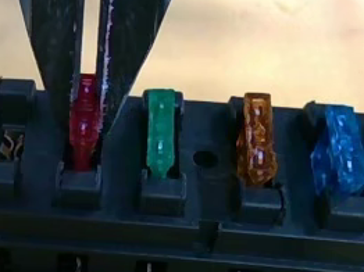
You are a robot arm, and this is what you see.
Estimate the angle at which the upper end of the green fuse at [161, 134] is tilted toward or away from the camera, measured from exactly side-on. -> 41° away from the camera
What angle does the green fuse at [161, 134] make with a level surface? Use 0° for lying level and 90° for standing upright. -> 6°
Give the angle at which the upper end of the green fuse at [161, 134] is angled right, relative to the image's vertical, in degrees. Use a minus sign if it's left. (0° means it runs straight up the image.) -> 1
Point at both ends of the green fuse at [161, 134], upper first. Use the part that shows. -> [162, 89] and [160, 178]
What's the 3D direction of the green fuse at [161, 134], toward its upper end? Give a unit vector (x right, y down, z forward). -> (-0.02, -0.76, 0.65)
